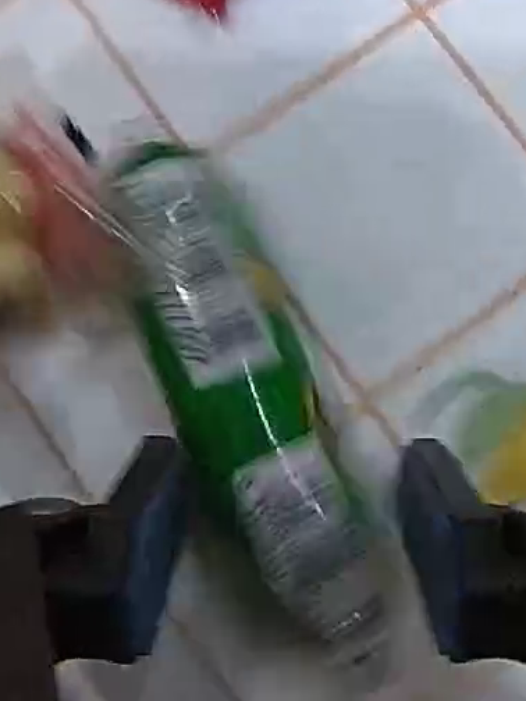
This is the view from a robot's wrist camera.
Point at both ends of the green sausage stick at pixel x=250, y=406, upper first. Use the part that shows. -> x=149, y=141 and x=357, y=667
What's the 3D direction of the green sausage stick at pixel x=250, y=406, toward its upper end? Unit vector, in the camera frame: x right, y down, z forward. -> (-0.36, -0.93, 0.05)
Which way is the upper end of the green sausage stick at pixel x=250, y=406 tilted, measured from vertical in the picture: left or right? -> left
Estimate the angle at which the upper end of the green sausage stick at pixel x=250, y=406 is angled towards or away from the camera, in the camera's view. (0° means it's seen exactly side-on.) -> 0°
